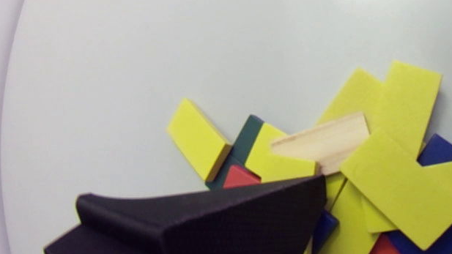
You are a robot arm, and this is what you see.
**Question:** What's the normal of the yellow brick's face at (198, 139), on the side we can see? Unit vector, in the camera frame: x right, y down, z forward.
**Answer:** (-0.61, -0.23, -0.76)

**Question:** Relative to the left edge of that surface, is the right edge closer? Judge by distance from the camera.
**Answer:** Yes.

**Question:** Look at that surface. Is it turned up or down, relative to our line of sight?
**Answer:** Up.

